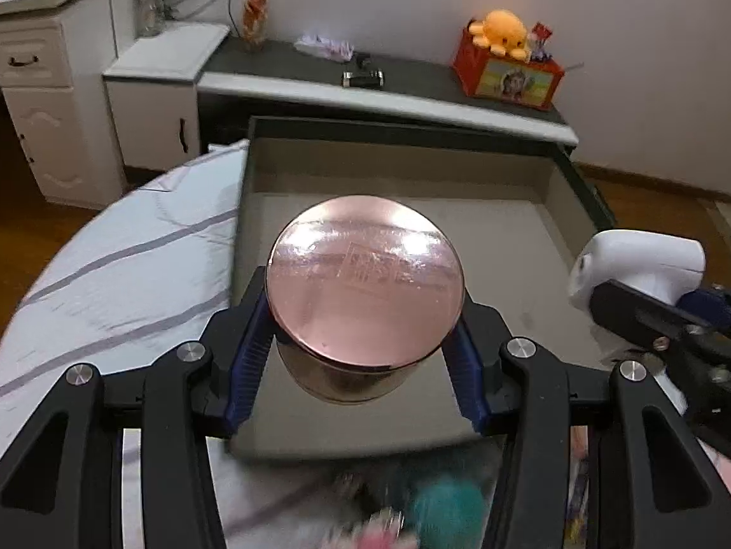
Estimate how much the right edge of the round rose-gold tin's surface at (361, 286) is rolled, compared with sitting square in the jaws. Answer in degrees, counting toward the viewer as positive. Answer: -5
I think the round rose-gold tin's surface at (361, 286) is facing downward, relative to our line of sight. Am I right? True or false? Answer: False.
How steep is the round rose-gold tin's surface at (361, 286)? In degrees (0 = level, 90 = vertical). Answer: 11 degrees.
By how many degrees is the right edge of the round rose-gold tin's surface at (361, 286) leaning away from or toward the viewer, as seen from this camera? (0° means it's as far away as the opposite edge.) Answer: Away by 8 degrees.
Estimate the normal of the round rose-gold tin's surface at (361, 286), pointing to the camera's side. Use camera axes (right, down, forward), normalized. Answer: x=0.14, y=-0.41, z=-0.90
